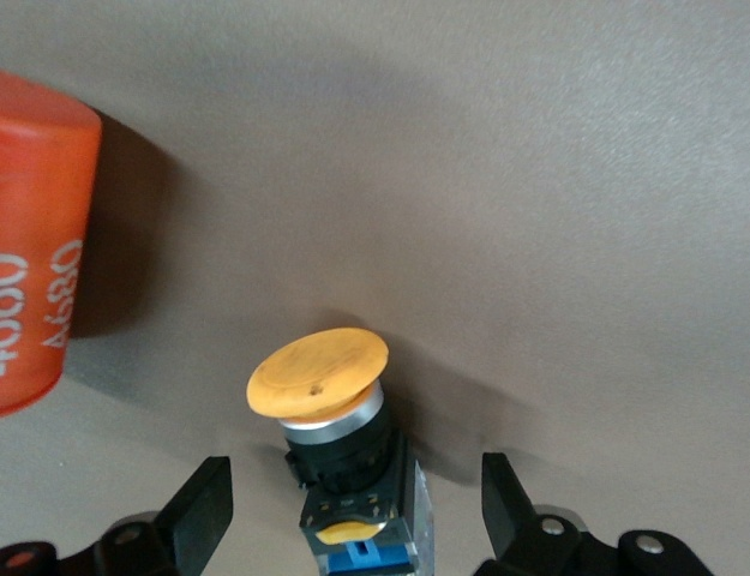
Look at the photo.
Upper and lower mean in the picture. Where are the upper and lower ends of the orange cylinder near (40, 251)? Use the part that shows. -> (57, 88) and (23, 413)
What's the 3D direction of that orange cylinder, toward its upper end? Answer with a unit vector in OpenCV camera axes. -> x=0.35, y=-0.87, z=-0.34
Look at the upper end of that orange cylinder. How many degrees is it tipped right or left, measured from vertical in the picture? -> 6° right
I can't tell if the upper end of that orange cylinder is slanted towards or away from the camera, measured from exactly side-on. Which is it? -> Towards
